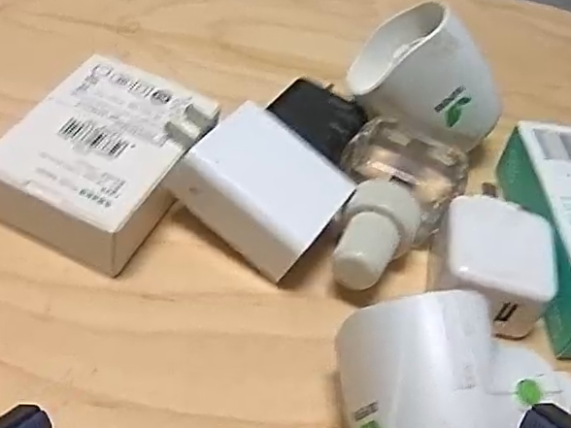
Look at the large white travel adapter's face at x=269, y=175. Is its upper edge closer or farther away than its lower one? Farther away.
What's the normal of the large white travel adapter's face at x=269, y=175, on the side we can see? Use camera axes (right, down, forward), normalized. x=0.36, y=-0.52, z=-0.78
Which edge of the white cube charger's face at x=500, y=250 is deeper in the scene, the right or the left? Right.
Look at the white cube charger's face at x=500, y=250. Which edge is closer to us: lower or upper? Lower.
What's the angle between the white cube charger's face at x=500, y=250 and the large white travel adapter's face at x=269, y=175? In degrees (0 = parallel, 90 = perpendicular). 14 deg.
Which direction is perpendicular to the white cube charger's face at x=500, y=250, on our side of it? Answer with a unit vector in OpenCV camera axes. x=0.15, y=-0.64, z=-0.76
